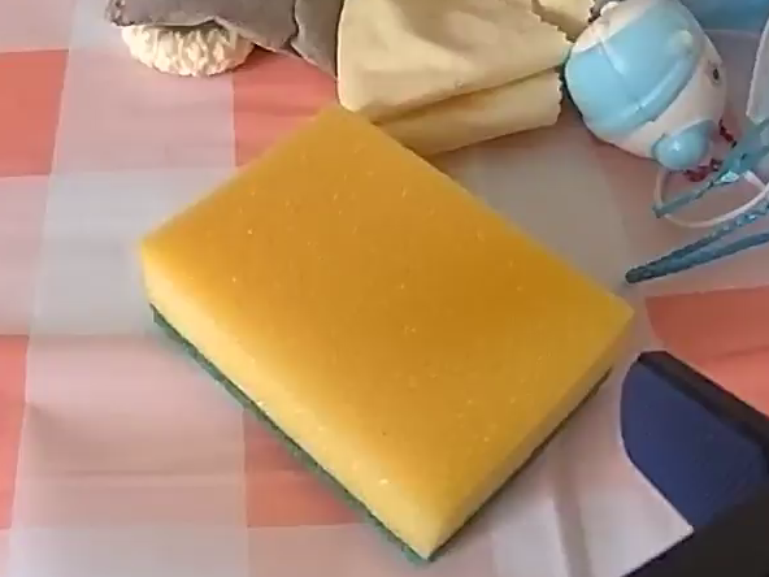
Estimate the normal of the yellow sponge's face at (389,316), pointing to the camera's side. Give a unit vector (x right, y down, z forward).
(0.03, -0.55, -0.84)
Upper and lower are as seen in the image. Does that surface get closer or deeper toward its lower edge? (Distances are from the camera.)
Closer.
